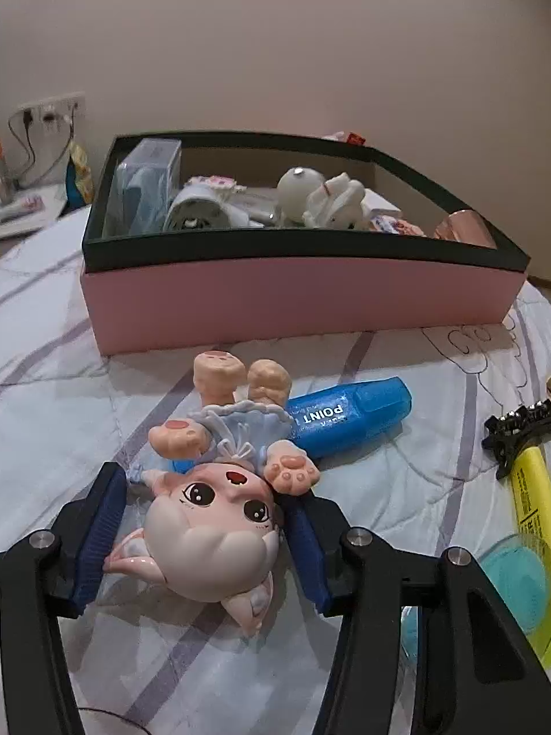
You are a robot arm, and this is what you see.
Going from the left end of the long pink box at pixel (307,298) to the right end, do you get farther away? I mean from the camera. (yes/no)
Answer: yes
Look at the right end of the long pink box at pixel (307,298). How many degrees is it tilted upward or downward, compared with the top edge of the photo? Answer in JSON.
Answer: {"direction": "up", "degrees": 3}
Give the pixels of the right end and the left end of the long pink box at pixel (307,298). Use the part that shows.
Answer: (526,298) and (84,320)
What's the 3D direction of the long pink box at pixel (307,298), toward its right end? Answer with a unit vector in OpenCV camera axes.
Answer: [0.95, -0.11, 0.30]
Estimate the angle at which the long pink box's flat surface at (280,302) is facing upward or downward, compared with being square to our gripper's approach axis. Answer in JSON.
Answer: {"direction": "down", "degrees": 32}
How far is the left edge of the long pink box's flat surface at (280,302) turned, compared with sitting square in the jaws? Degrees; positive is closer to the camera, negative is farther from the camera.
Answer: 8
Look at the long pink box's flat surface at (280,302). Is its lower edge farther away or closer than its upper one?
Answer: farther away
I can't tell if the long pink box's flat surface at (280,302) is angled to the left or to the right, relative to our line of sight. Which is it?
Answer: right
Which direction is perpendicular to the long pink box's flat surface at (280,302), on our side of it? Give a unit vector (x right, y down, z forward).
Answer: [0.29, 0.71, -0.64]
